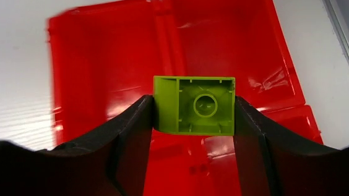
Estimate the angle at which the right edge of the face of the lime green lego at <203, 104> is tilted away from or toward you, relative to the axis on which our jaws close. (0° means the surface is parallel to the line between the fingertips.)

5 deg away

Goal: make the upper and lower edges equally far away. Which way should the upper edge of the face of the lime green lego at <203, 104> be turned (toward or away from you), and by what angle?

turn it 8 deg away from me

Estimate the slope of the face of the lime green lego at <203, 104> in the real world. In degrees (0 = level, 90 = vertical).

16 deg

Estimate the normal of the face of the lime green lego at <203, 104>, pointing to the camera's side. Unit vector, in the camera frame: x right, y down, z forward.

[0.00, 0.11, -0.99]

